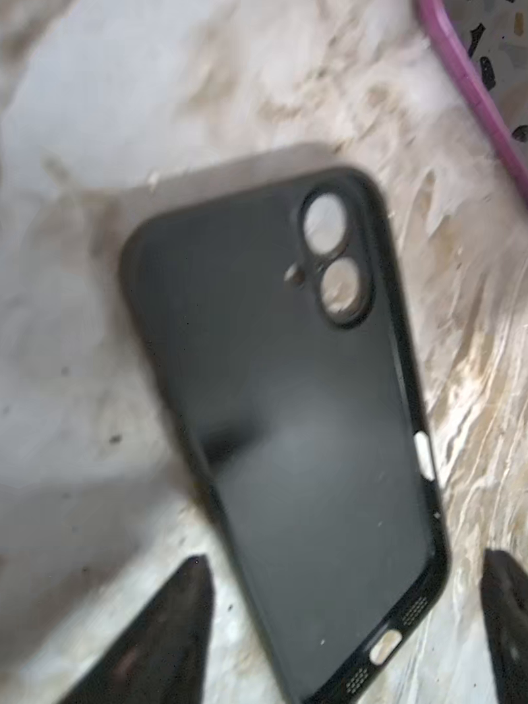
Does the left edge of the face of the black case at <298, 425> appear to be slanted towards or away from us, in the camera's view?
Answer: Towards us.
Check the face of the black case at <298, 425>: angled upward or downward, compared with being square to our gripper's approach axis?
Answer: Upward.
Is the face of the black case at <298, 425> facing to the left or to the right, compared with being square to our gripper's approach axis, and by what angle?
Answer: To the right by 40 degrees.
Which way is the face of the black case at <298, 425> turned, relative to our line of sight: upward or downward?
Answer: Downward.
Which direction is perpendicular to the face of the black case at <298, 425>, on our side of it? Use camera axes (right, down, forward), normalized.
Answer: (0.48, 0.15, -0.87)
